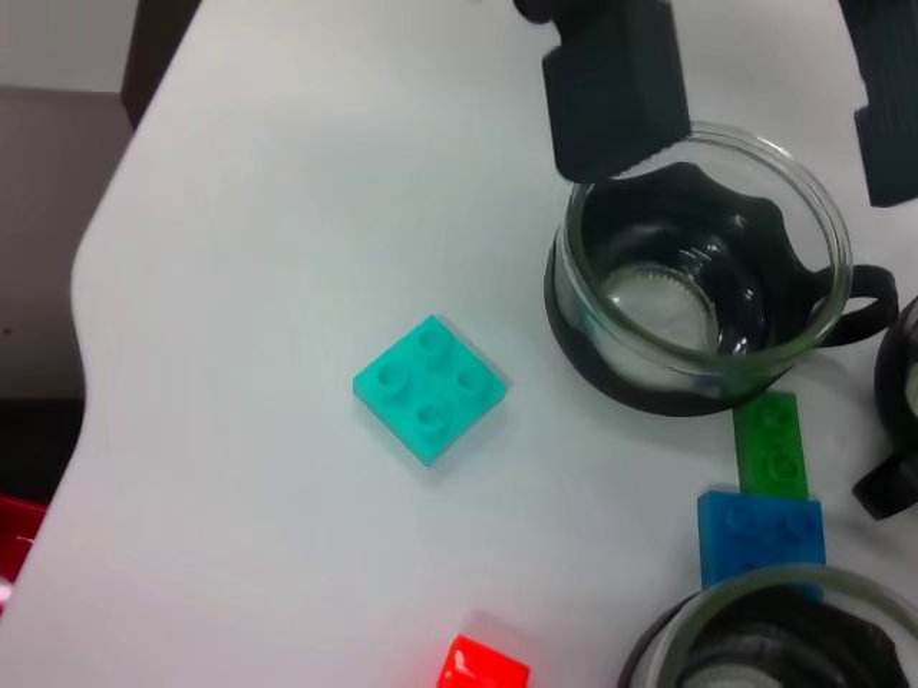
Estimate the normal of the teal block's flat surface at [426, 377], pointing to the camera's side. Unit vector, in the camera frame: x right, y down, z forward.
x=0.10, y=-0.40, z=-0.91
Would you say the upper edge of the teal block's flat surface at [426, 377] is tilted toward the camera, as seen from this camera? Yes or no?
no
